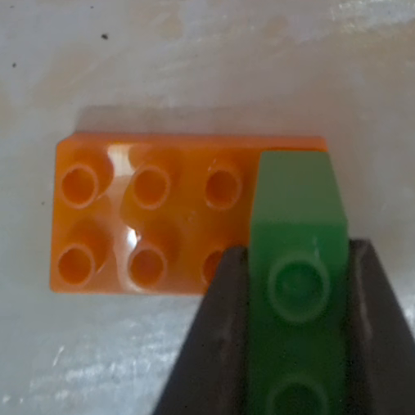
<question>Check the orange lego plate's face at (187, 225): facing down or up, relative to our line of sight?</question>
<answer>down</answer>
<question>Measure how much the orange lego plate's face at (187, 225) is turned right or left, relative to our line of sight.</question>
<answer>left by 13 degrees</answer>
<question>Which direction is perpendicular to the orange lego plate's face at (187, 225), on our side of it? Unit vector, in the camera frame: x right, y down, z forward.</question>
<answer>x=-0.18, y=0.24, z=-0.95</answer>
